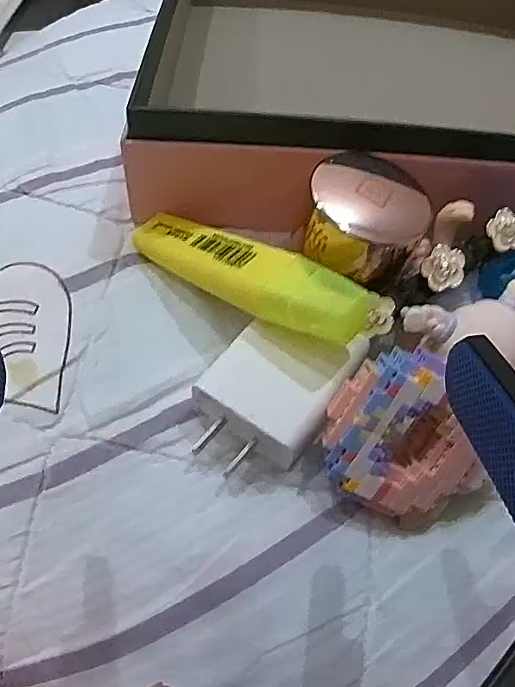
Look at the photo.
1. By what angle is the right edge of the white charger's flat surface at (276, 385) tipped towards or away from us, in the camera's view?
away by 5 degrees
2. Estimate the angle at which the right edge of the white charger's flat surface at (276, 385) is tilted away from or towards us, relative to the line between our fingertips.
towards by 1 degree
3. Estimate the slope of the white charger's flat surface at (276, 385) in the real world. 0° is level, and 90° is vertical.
2 degrees
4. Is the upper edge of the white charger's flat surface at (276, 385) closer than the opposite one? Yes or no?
no
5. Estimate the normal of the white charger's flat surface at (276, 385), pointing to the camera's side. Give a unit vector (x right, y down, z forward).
[0.06, -0.50, -0.87]
